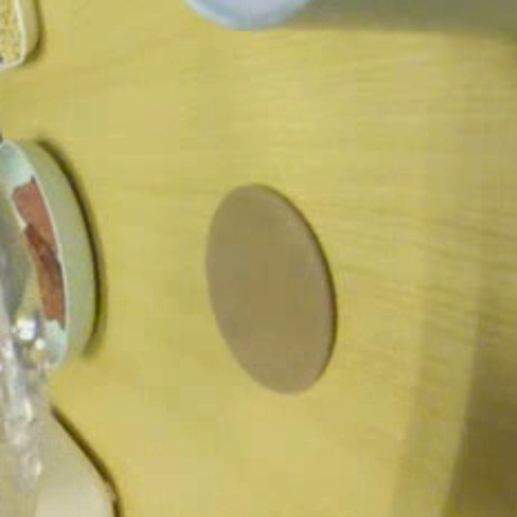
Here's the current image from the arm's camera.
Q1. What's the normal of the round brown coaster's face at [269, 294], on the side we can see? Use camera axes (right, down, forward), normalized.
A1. x=-0.83, y=0.21, z=-0.52

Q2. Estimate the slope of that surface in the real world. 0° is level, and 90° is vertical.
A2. 2°

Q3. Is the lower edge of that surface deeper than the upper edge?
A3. Yes

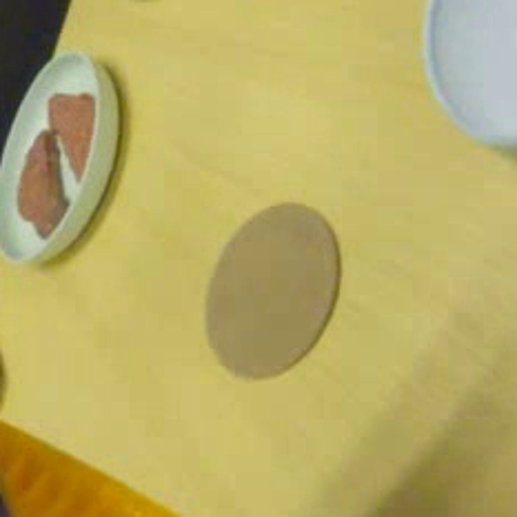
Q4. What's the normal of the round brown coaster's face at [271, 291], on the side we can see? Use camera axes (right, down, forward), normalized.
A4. x=-0.71, y=-0.18, z=-0.68

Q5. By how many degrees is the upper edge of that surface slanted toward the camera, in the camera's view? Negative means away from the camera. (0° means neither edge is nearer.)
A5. -13

